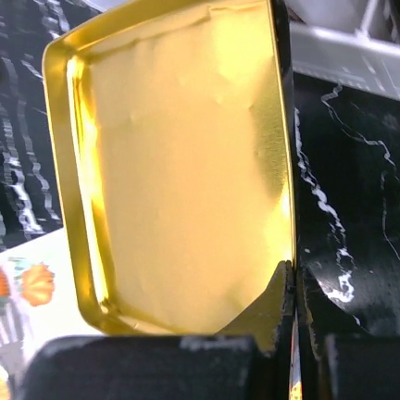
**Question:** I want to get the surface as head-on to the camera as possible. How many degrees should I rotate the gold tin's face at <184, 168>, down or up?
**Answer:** turn it up by 3°

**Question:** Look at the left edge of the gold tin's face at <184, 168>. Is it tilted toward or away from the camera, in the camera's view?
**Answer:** away

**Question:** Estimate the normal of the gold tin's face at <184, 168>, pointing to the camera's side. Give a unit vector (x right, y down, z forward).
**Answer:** [-0.70, 0.10, -0.71]

